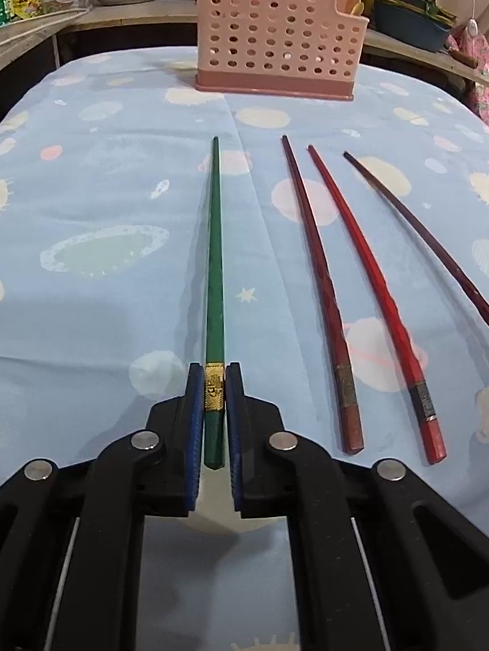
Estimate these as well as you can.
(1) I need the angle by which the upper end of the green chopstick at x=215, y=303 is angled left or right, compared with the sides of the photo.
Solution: 0 degrees
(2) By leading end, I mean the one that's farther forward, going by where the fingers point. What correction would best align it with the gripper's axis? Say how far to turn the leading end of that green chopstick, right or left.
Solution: 0 degrees
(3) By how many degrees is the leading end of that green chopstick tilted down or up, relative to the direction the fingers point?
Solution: 31 degrees up
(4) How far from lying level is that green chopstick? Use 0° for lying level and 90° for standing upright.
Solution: 6 degrees
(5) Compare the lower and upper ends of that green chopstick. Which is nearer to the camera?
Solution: Lower
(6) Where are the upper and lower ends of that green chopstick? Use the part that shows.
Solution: x=215, y=136 and x=214, y=470
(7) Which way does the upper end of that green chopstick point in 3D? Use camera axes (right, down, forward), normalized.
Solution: (-0.05, -0.81, 0.59)
